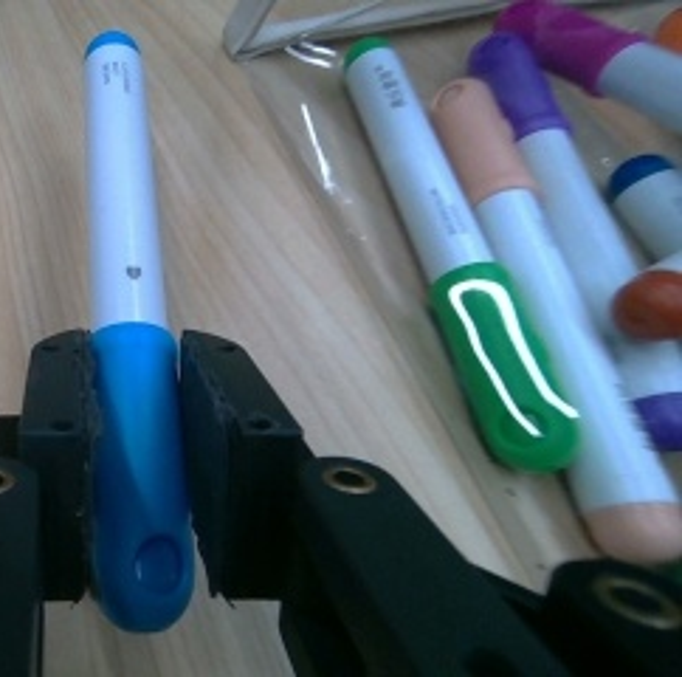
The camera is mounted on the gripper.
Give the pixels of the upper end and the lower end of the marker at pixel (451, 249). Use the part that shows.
(360, 40) and (546, 471)
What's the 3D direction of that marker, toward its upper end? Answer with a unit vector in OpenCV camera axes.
[-0.24, -0.87, 0.42]
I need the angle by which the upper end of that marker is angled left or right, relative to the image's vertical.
left by 23°
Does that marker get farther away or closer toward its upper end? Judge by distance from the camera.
farther away
